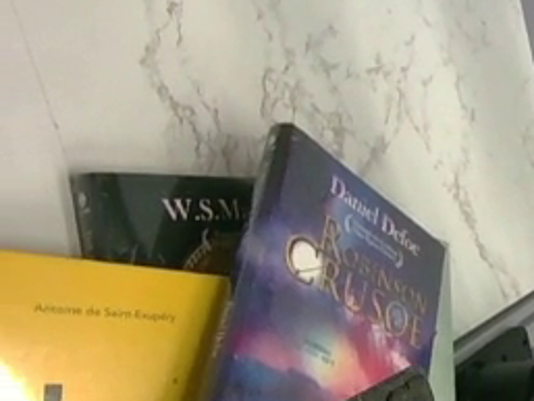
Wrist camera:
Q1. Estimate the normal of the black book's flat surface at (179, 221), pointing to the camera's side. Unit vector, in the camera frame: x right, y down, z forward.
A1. x=0.70, y=-0.19, z=-0.69

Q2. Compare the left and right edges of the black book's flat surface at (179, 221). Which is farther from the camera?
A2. the right edge

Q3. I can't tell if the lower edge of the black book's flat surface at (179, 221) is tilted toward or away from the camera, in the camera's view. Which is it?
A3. toward the camera

